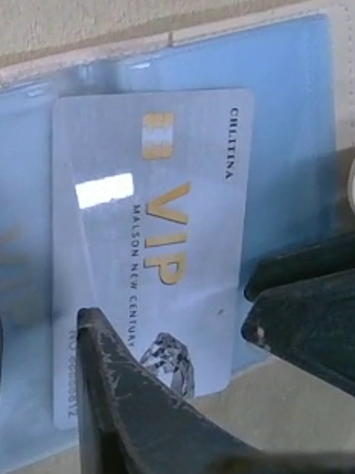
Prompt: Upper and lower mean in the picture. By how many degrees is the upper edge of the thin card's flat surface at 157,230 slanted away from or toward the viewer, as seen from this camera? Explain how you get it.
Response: Normal (right, down, forward): x=0.46, y=0.29, z=-0.84
Result: 18° toward

